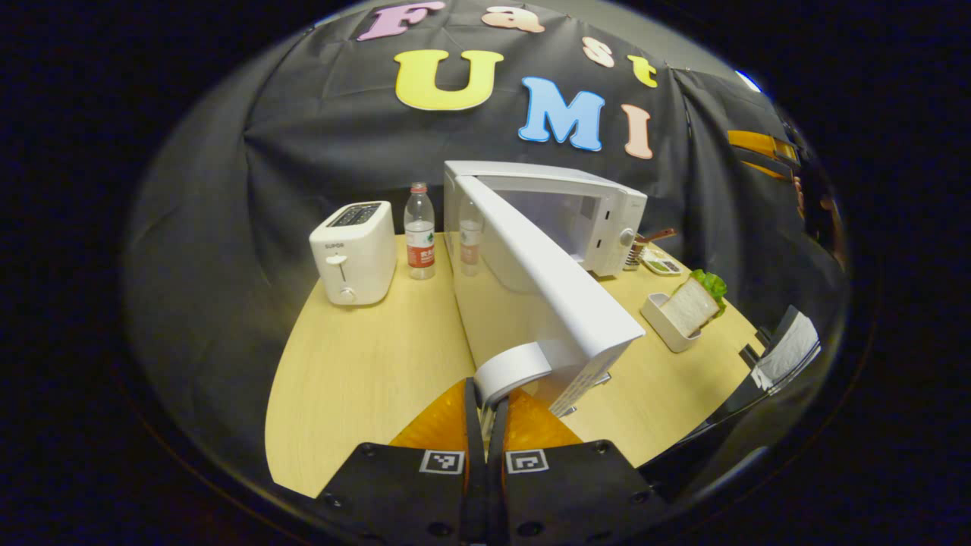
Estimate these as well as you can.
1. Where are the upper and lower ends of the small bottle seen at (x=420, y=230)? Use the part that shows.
(x=419, y=182) and (x=423, y=279)
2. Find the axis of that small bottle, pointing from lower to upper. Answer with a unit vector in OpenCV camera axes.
x=0.03, y=-0.93, z=-0.37
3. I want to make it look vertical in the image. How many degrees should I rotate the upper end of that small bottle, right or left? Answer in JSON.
{"turn": "right", "degrees": 2}
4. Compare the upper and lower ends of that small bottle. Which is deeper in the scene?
lower
